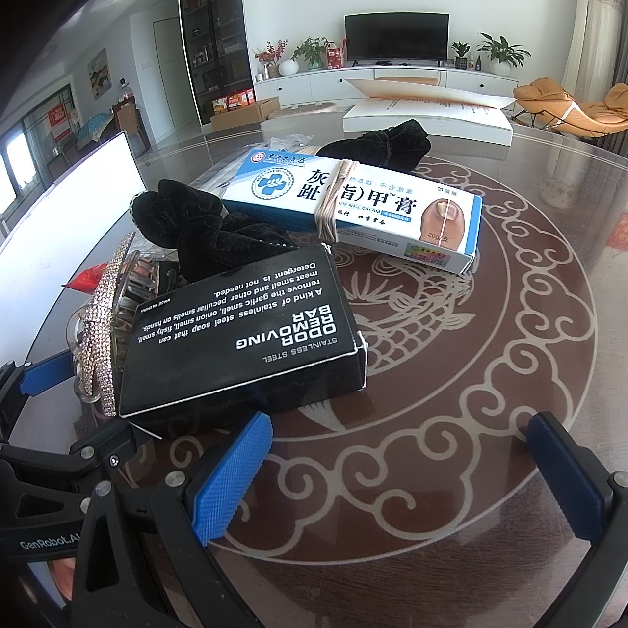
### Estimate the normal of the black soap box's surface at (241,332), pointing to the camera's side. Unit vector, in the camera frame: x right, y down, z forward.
[-0.20, -0.60, -0.78]

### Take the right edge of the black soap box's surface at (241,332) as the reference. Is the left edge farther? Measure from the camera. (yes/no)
Yes

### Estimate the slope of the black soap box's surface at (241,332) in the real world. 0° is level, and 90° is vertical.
2°

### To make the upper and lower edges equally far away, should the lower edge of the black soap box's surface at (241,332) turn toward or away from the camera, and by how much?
Turn it 36° away from the camera

